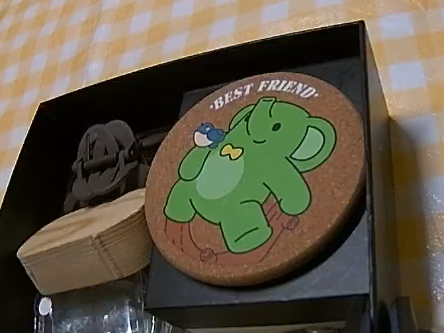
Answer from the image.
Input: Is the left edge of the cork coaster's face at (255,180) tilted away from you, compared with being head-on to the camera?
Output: yes
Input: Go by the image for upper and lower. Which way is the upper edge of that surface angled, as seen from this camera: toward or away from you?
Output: away
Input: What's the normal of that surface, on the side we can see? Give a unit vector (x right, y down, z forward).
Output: (-0.44, -0.53, -0.73)
